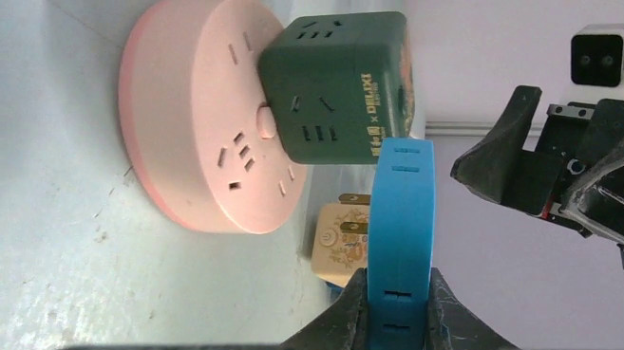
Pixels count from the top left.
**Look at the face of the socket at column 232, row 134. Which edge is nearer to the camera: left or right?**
left

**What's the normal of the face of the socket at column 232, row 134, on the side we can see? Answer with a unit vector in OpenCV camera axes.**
x=0.91, y=0.03, z=-0.40

